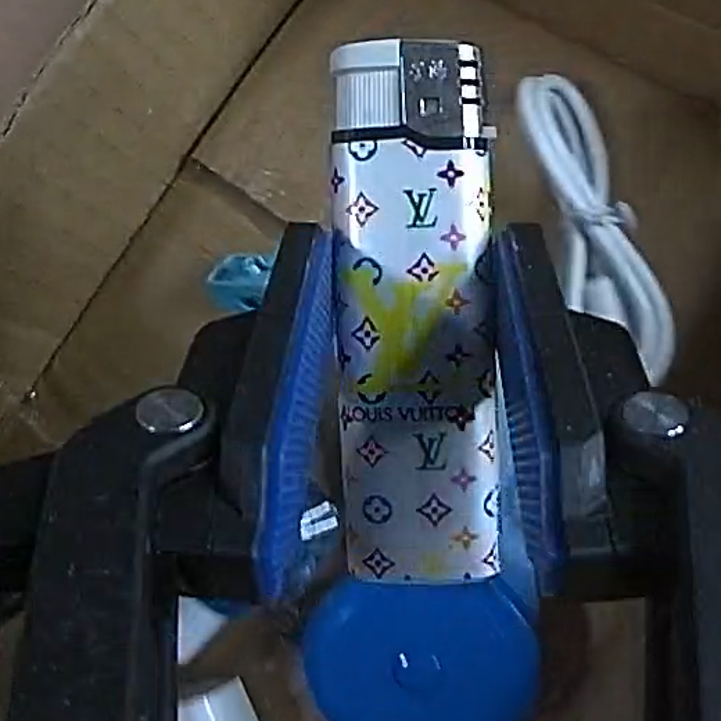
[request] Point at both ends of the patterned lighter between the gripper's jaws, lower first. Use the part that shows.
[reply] x=432, y=584 and x=410, y=39
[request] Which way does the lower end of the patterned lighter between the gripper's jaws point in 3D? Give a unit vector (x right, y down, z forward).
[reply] [0.03, 1.00, 0.07]
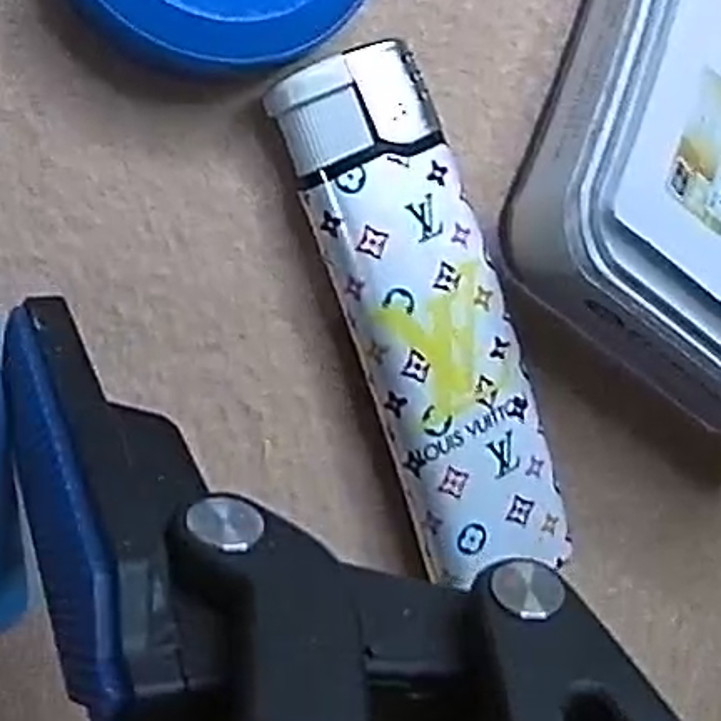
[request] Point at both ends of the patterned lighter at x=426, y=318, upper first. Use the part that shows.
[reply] x=325, y=52 and x=501, y=590
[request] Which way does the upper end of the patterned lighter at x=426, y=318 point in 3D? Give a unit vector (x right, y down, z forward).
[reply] [-0.34, -0.92, -0.17]
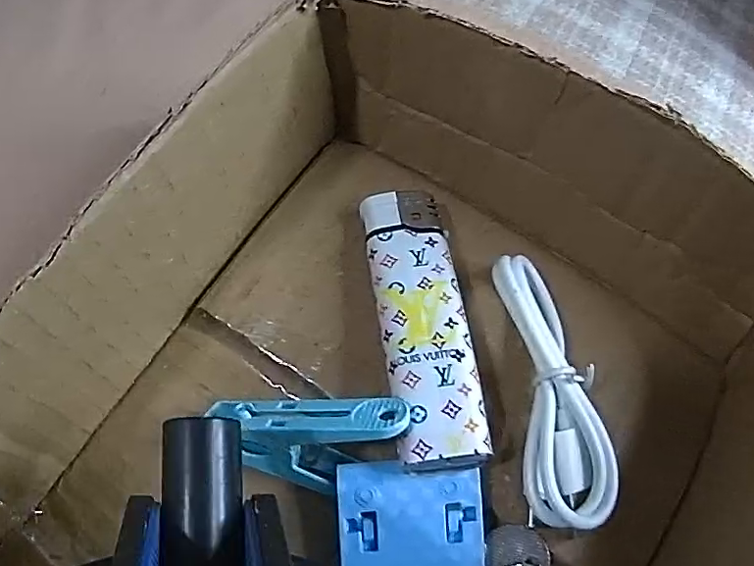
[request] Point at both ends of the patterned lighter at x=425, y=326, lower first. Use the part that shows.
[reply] x=452, y=463 and x=390, y=190
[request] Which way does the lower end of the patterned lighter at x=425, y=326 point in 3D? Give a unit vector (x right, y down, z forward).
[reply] [0.17, 0.82, -0.55]
